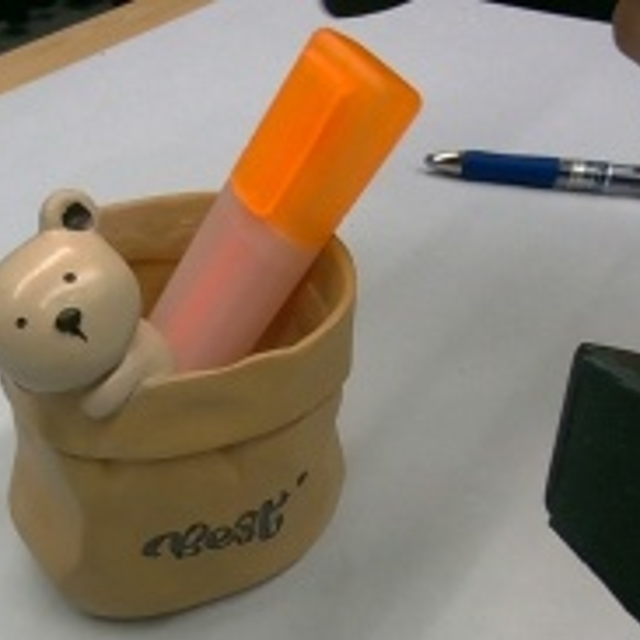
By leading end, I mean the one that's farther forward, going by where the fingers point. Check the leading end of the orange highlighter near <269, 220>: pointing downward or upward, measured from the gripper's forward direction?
down
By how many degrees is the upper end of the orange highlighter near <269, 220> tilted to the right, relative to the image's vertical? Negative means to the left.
32
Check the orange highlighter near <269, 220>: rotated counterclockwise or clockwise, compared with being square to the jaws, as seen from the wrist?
CW
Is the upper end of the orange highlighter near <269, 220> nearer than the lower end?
yes
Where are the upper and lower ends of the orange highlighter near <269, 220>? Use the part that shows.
<373, 56> and <177, 367>
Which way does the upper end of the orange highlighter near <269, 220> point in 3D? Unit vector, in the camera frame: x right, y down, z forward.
x=0.55, y=-0.75, z=-0.37
